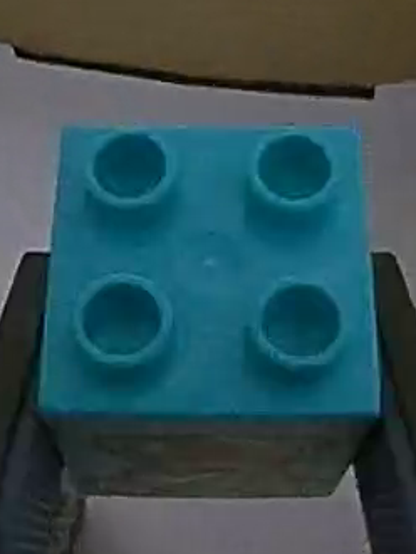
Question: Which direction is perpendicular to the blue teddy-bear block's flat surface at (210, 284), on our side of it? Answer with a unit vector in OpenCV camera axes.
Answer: [0.01, -0.34, -0.94]

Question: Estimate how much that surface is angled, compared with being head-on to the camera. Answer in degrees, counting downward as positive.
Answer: -19

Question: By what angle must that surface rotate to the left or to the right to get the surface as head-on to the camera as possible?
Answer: Turn it left by 1°.

